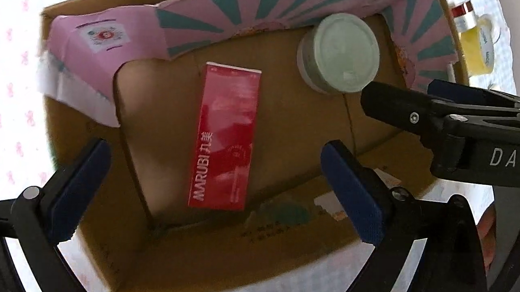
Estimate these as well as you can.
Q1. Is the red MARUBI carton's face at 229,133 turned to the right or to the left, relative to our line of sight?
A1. Right.

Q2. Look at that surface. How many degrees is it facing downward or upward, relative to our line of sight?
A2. Down by 5°.

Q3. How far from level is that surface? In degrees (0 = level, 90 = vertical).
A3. 1°.

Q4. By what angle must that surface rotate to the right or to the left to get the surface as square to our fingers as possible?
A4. Turn it left by 6°.

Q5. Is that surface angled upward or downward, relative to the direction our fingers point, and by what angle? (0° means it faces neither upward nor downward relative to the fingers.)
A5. Up by 24°.

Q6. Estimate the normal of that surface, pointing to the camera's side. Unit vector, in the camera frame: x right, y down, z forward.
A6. [0.27, 0.14, -0.95]

